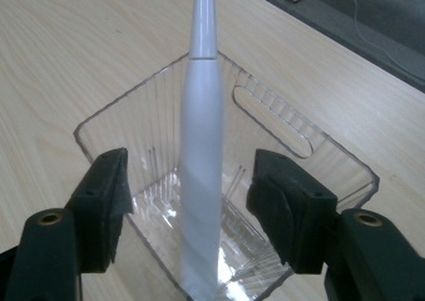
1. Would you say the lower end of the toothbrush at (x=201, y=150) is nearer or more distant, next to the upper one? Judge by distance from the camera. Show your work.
Ends: lower (x=199, y=300); upper (x=203, y=0)
Axis, upper to lower (right, down, forward): x=-0.02, y=0.99, z=0.16
Result: more distant
